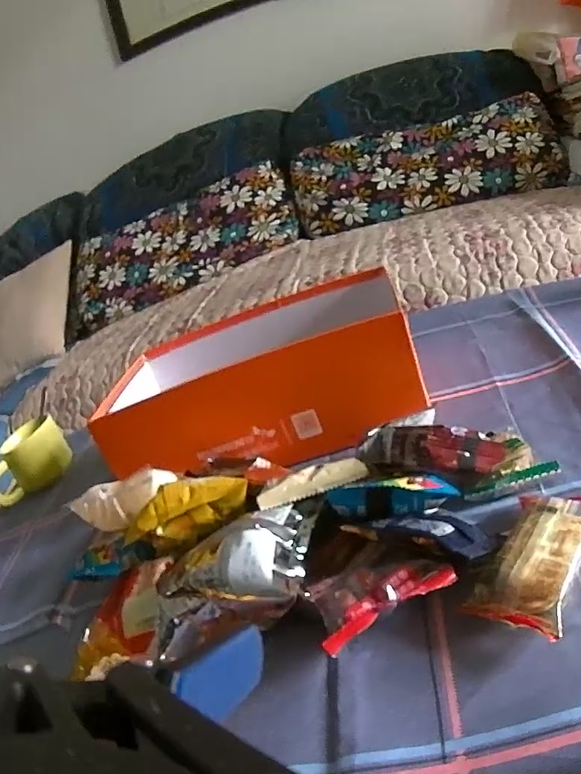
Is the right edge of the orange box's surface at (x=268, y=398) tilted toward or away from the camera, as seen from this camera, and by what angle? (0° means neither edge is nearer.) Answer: toward the camera by 7°
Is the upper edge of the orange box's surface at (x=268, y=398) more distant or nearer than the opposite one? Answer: nearer
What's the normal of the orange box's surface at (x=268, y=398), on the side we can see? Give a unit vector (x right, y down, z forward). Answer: x=-0.07, y=0.39, z=-0.92
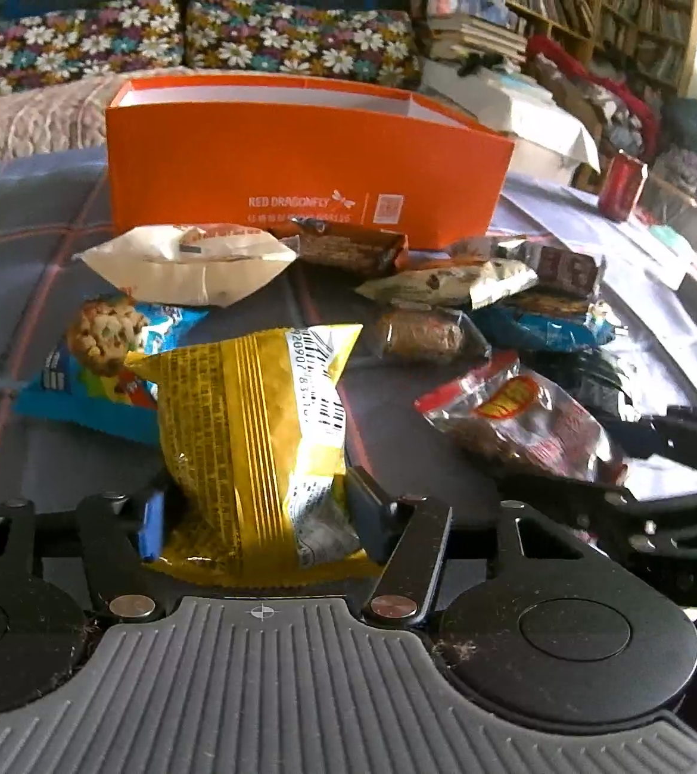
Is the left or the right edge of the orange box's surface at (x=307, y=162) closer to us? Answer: the left edge
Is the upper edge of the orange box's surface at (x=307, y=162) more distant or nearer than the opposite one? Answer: nearer
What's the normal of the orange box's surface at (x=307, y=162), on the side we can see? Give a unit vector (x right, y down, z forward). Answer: x=0.32, y=0.71, z=-0.62
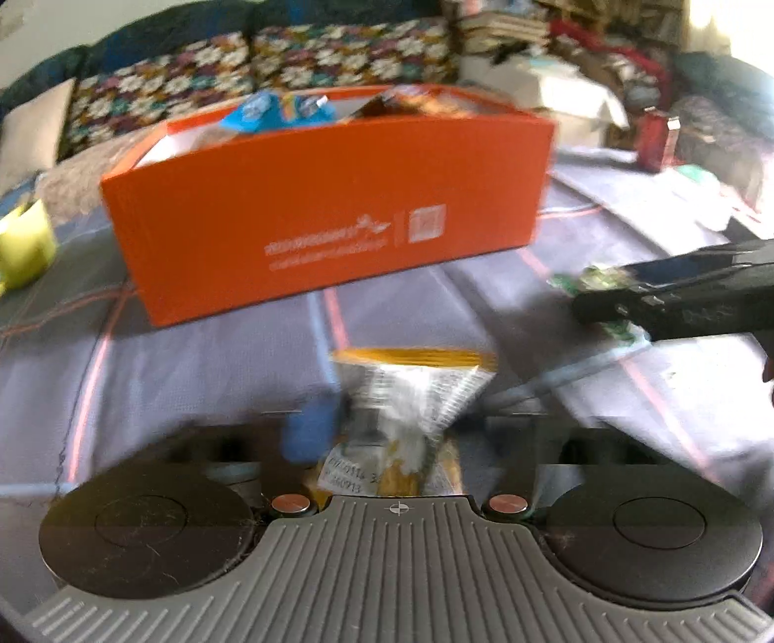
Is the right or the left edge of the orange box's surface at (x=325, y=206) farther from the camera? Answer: the right edge
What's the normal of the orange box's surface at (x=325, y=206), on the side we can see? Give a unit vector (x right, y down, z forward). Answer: x=0.34, y=0.63, z=-0.70
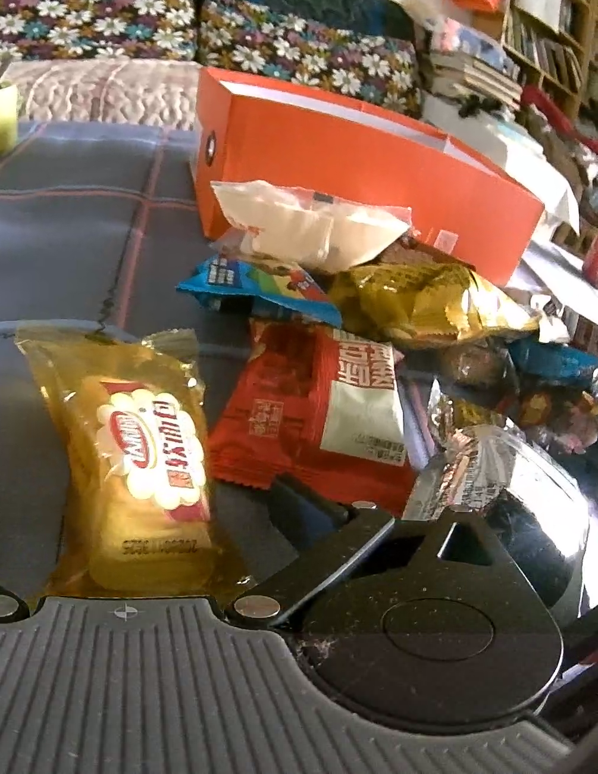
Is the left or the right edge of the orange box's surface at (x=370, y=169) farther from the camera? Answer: the right edge
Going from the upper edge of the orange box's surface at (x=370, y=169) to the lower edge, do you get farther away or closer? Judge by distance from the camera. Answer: farther away
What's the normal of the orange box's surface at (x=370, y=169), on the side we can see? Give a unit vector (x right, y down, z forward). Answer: x=0.21, y=0.73, z=-0.65
